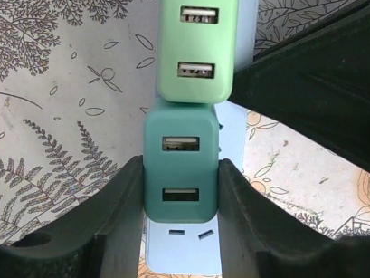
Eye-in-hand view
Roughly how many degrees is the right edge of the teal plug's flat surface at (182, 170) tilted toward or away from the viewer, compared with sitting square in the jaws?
1° away
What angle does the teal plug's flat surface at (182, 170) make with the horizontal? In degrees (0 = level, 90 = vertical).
2°
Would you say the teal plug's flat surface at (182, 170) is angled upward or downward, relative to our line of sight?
Down
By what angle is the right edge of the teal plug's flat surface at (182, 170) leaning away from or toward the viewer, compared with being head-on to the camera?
0°
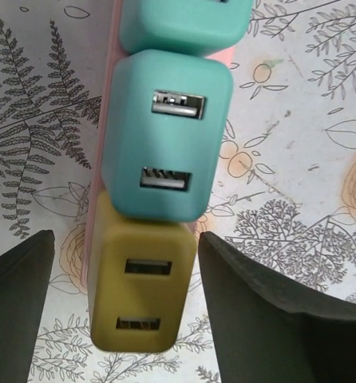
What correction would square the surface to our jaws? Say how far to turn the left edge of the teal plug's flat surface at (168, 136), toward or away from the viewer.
Turn it 7° away from the viewer
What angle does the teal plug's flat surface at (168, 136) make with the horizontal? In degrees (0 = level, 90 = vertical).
1°
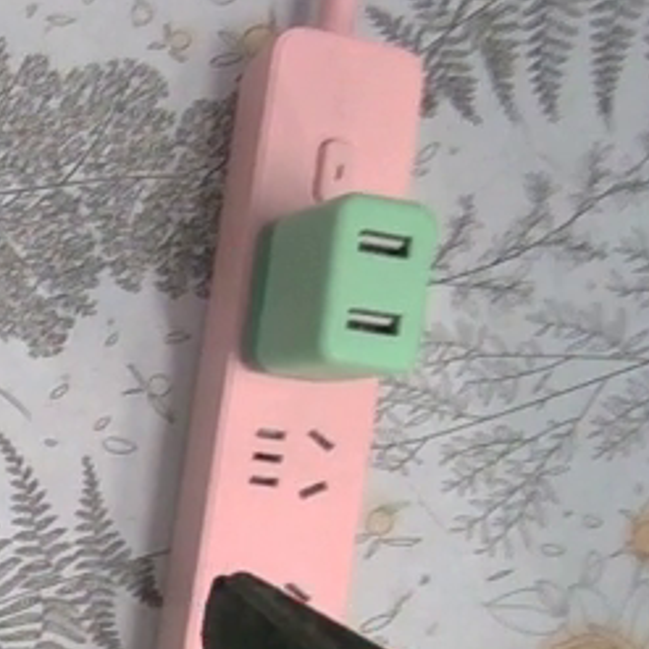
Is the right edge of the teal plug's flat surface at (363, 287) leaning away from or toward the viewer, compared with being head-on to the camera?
Away
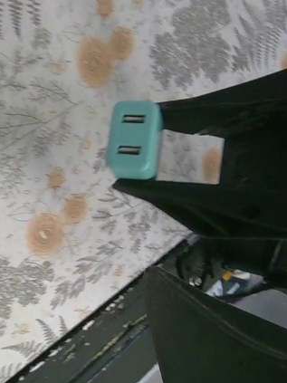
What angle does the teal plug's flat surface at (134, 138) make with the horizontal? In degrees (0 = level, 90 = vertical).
55°
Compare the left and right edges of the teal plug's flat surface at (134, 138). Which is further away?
Left
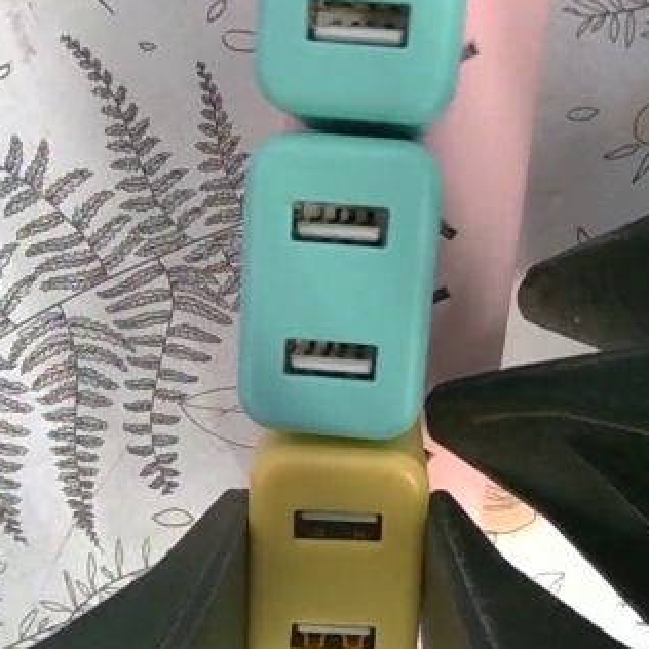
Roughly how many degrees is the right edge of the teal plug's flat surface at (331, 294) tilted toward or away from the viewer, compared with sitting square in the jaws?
2° toward
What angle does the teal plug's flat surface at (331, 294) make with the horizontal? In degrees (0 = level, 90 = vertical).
1°
